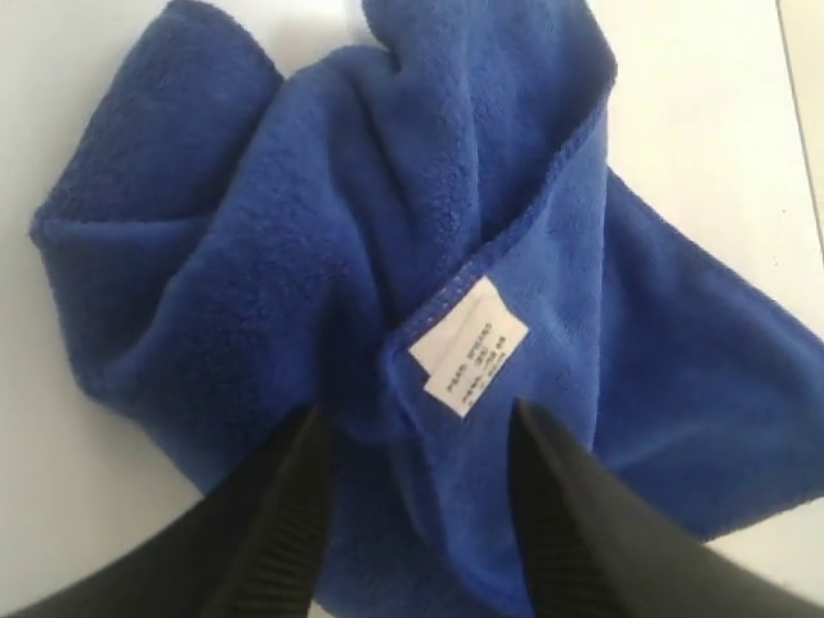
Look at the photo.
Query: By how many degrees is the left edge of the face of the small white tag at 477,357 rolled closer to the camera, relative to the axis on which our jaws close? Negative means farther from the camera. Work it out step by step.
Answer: Normal (right, down, forward): x=0.57, y=0.05, z=-0.82
Line between the fingertips: x=1.00, y=0.00, z=0.00
Result: 34
